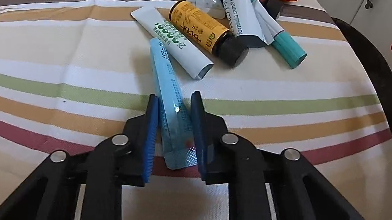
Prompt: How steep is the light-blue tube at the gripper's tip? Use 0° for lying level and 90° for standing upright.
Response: 5 deg

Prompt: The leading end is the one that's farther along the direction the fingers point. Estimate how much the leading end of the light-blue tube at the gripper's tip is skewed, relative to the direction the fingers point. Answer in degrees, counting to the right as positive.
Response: -13

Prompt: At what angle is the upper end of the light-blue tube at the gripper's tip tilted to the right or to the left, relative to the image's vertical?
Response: Left by 11 deg

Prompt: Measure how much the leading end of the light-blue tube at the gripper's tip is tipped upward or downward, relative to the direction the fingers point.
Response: Up by 37 deg

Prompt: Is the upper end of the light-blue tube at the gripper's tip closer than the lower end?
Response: No

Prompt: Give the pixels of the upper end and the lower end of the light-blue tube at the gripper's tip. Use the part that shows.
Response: (158, 37) and (183, 167)

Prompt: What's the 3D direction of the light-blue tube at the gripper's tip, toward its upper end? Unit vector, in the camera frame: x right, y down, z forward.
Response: [-0.24, -0.91, 0.33]

